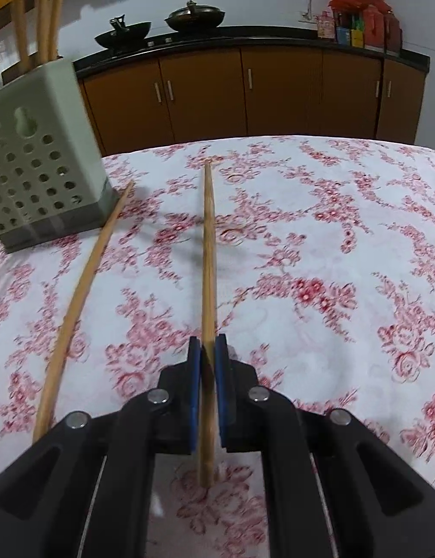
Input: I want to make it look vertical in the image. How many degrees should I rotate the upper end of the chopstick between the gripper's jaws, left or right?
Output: Turn it 1° left.
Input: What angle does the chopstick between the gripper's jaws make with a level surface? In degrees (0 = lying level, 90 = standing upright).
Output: 1°.
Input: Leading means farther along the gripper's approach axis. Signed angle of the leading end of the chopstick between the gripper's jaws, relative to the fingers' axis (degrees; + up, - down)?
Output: 36
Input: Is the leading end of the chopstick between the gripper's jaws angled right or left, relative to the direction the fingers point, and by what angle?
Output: 1° right.
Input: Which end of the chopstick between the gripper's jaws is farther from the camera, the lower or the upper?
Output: Upper.
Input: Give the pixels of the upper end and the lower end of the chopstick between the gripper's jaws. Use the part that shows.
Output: (210, 162) and (207, 487)
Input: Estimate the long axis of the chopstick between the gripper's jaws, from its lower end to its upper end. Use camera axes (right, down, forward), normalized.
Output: [-0.01, -0.77, 0.63]
